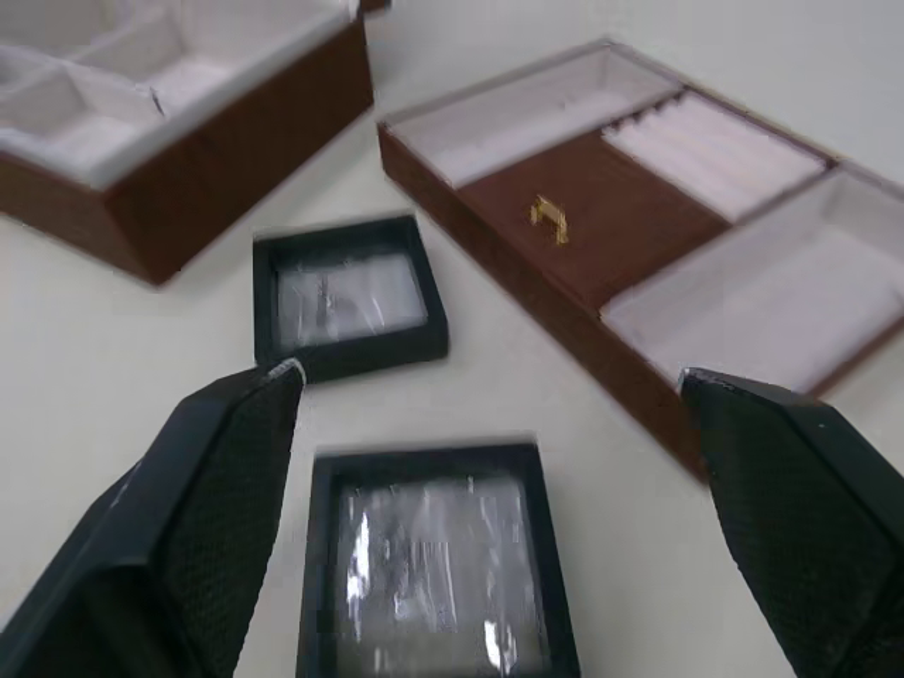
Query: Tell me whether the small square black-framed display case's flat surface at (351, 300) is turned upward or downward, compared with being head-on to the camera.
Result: Upward
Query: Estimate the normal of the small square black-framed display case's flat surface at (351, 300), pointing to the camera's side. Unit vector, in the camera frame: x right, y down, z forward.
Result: [0.00, -0.63, -0.78]
